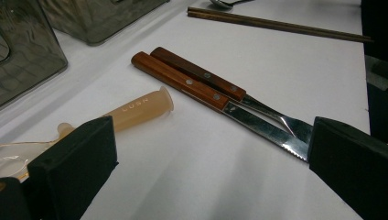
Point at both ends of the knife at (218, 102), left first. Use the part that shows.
(133, 55) and (310, 154)

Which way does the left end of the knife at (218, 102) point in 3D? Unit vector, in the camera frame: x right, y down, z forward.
[-0.84, -0.49, 0.24]

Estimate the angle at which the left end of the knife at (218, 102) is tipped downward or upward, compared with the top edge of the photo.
up by 29 degrees

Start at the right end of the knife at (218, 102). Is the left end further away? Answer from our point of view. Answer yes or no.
yes

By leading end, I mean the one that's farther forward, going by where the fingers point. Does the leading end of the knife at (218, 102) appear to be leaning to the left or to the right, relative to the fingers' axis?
left

